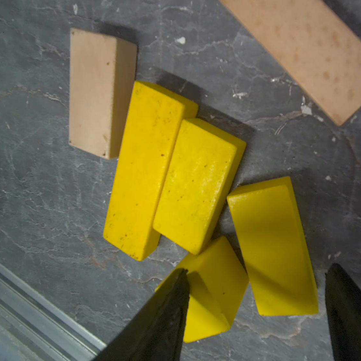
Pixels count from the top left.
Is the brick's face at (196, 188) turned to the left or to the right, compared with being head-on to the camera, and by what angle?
31 deg left

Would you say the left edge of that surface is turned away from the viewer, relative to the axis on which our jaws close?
Yes

